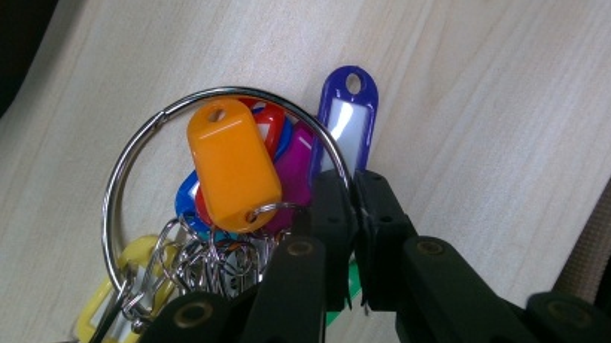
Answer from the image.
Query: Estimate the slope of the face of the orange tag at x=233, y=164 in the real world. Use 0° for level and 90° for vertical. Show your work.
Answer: Normal (right, down, forward): (-0.13, -0.36, -0.93)
Up: (0.00, 0.05, -1.00)
Result: 25°
